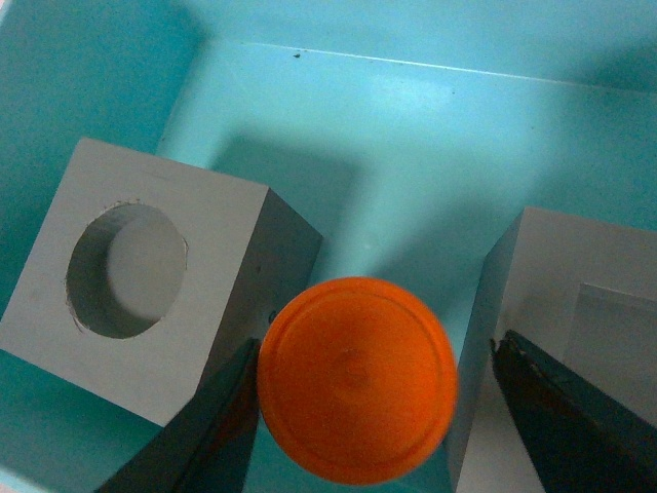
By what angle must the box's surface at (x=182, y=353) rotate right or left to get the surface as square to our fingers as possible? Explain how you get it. Normal (right, down, forward): x=-0.17, y=-0.24, z=-0.96
Fingers: x=0.01, y=-0.49, z=0.87
Result: Turn it 14° right.
